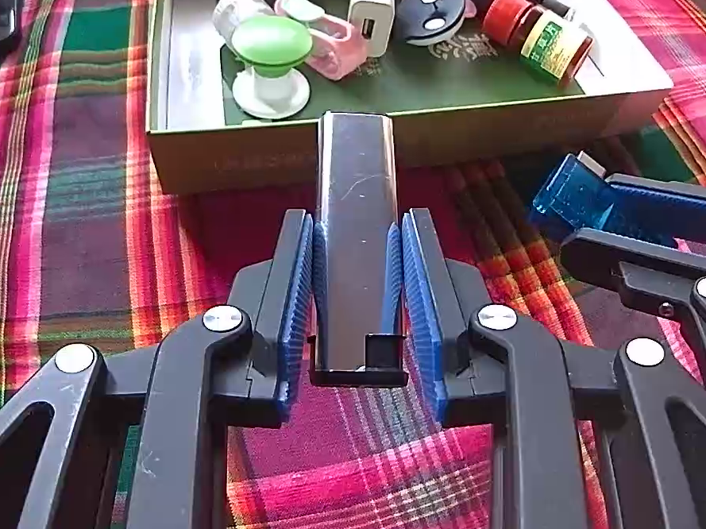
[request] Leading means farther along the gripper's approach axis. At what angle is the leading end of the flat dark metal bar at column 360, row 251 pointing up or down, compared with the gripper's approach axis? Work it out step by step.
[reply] Ends: upper column 360, row 112; lower column 360, row 388
Axis, lower to upper (right, down, forward): [0.01, -0.92, 0.39]
Fingers: [-0.01, -0.57, 0.82]
Result: up by 32 deg
